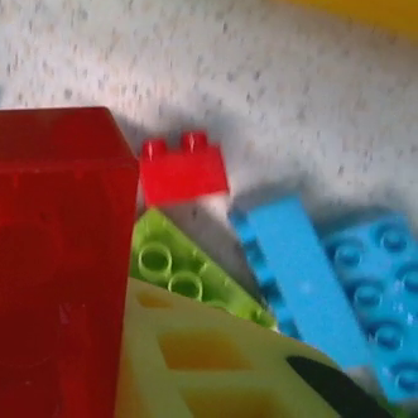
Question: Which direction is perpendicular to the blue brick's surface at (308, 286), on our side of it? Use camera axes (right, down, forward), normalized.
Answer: [0.11, 0.18, -0.98]

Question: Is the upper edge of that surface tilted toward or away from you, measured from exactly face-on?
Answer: Toward.

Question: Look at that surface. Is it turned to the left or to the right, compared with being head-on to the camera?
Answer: Right.

